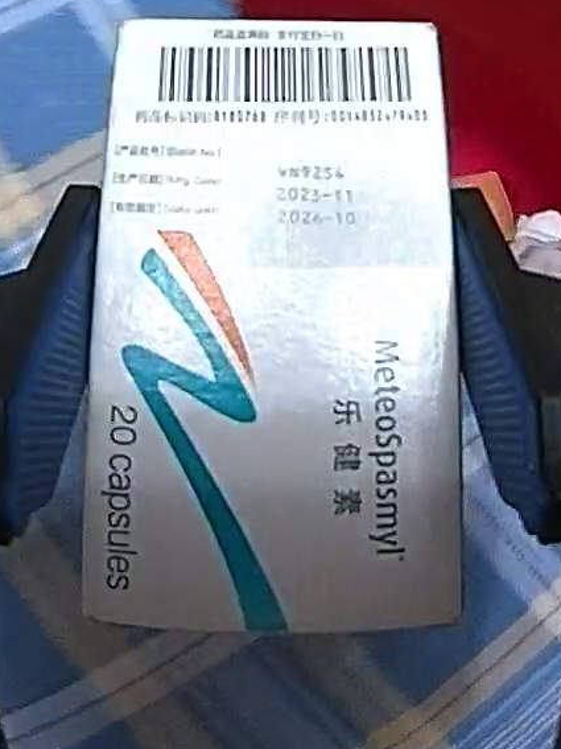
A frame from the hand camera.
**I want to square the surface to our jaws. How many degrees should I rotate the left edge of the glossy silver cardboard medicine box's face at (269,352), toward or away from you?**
turn it 3° away from me

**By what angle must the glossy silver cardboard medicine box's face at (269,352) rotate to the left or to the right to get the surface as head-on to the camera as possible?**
turn it 3° left

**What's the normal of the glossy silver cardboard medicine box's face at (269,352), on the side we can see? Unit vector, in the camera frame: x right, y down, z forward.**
x=0.06, y=-0.05, z=-1.00

